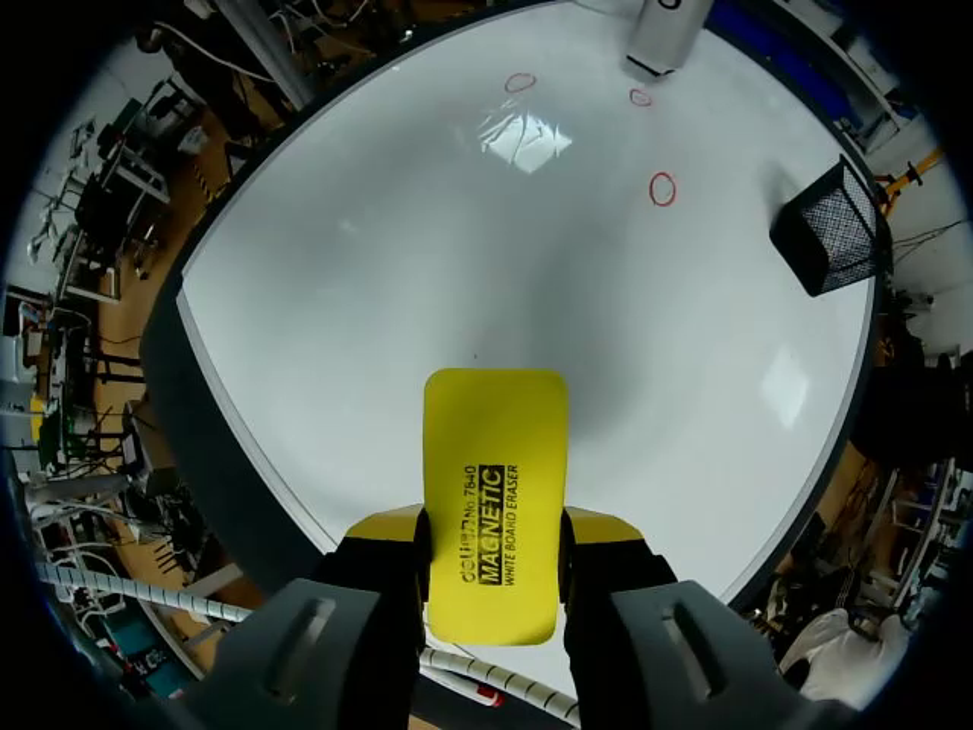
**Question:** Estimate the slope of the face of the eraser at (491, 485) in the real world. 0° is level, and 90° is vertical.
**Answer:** 9 deg.

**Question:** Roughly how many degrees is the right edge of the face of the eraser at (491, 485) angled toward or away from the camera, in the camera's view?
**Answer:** 1 deg away from the camera.

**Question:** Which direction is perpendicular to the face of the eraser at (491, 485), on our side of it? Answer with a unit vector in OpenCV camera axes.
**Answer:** (0.00, -0.22, -0.97)

